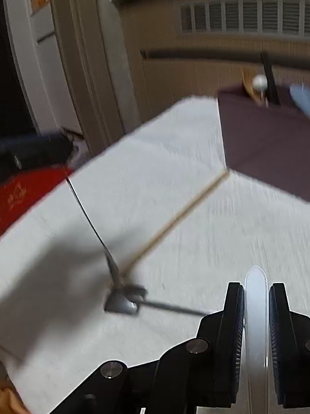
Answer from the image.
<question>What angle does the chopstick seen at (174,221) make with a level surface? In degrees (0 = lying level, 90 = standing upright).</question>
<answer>0 degrees</answer>
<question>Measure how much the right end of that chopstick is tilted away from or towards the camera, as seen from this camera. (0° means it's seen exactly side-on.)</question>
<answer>away by 26 degrees</answer>
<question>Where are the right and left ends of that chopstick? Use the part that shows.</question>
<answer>(229,171) and (121,274)</answer>
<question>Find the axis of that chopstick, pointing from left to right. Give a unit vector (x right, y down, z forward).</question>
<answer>(0.70, -0.60, 0.40)</answer>
